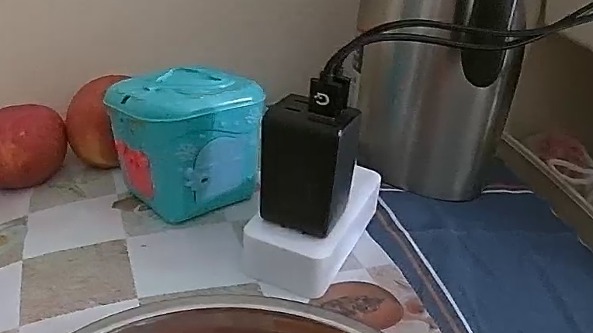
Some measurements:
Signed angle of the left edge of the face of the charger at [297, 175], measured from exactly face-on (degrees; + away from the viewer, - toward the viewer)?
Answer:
22
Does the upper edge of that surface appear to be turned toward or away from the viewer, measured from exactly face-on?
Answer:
Toward.
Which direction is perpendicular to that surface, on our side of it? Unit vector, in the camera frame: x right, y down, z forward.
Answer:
[-0.33, 0.43, -0.84]
